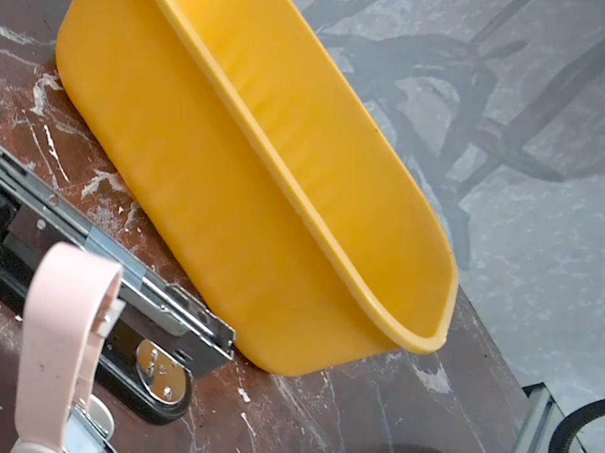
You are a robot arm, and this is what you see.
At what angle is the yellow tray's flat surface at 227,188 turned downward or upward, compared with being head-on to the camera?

19° downward

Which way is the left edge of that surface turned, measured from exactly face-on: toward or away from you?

Away from me

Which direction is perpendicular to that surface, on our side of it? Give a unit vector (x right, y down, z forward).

[-0.37, 0.34, -0.87]

